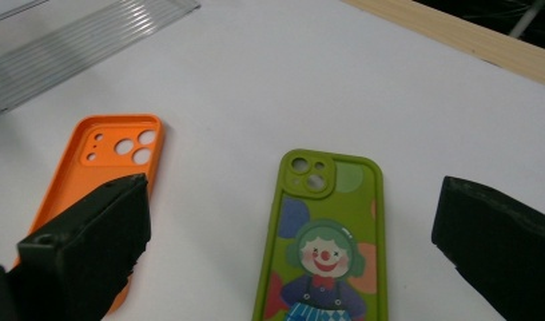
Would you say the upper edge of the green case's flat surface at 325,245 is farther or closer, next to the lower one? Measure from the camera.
farther

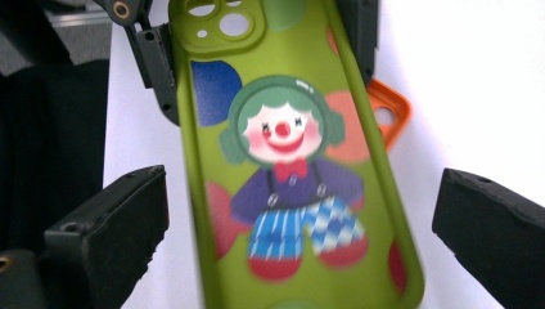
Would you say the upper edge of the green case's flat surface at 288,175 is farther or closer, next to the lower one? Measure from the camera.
farther

